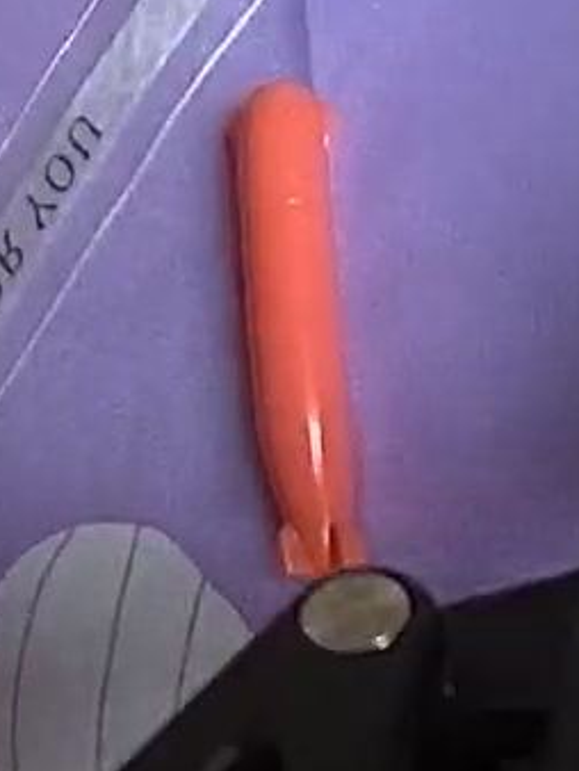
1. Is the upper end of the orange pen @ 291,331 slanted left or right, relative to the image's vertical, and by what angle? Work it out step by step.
Ends: upper 276,80; lower 324,579
Result: 6° left
